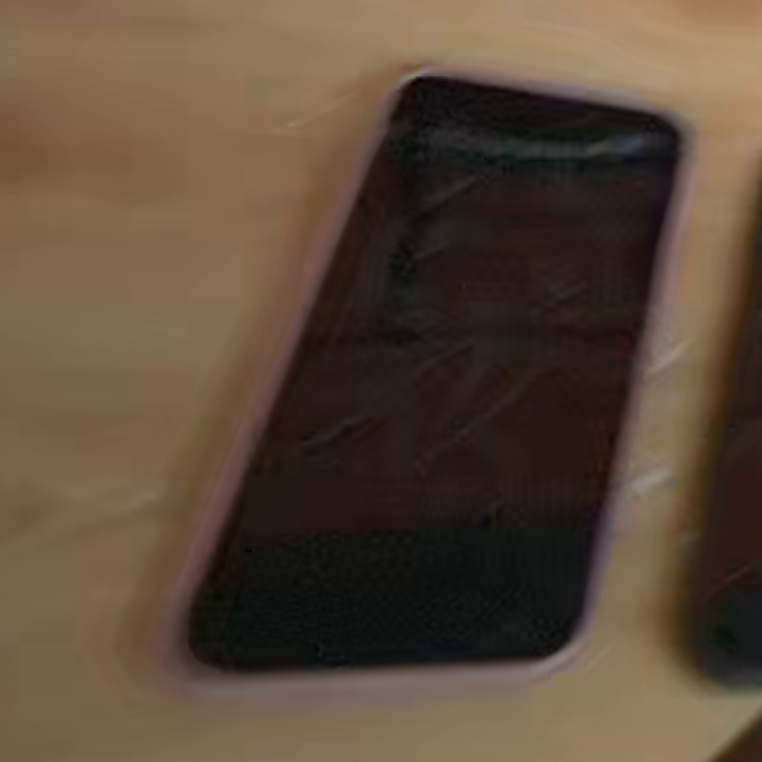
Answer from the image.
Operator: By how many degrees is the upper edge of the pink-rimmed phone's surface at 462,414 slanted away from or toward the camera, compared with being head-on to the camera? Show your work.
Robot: Normal (right, down, forward): [0.06, -0.46, -0.89]
Result: 26° away.
